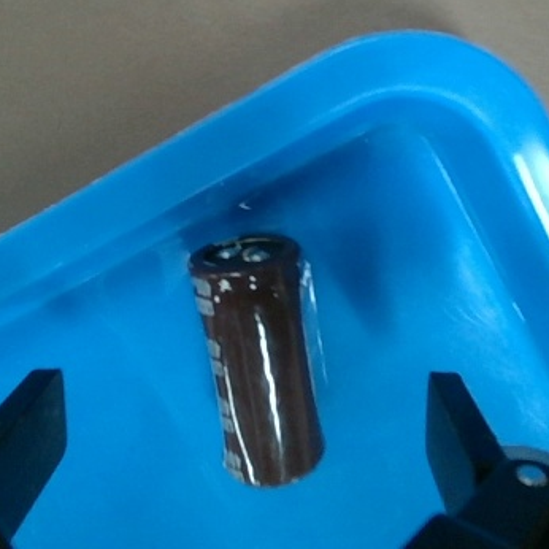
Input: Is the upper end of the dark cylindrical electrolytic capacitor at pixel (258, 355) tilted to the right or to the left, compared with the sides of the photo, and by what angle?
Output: 10 degrees left
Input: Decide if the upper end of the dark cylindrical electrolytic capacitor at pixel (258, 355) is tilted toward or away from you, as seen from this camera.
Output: toward
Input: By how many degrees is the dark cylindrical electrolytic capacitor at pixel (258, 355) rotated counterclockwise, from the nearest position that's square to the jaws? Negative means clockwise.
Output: 7
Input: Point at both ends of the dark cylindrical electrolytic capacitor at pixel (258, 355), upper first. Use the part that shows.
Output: (237, 238) and (281, 484)
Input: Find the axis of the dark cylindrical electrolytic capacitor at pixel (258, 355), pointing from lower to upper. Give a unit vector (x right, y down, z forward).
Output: [-0.15, -0.92, -0.36]
